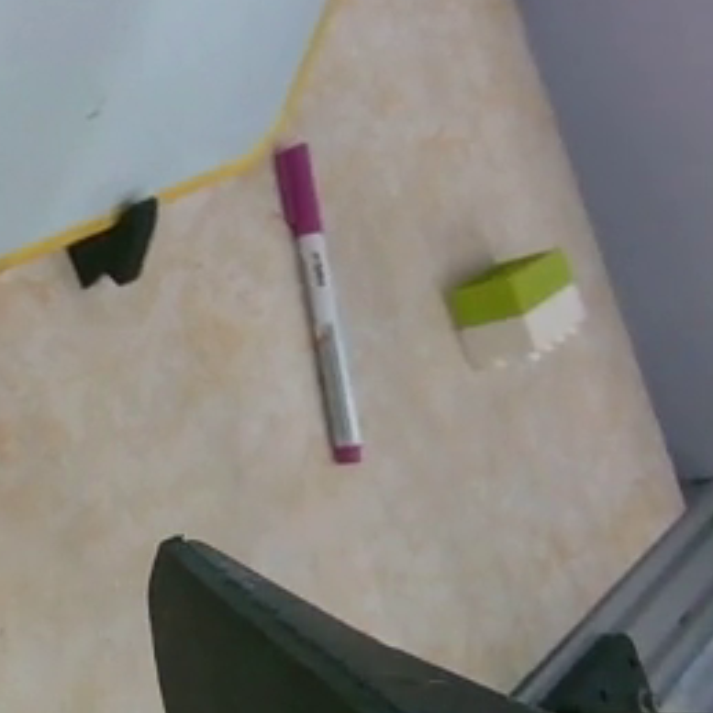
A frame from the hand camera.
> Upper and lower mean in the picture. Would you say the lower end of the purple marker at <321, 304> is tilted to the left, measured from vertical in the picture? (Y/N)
N
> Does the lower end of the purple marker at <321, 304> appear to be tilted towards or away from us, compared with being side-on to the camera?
Towards us.
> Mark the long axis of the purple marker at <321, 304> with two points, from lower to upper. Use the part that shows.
<351, 463> and <290, 145>
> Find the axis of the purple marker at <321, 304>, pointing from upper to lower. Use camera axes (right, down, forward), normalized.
x=0.18, y=0.98, z=-0.10
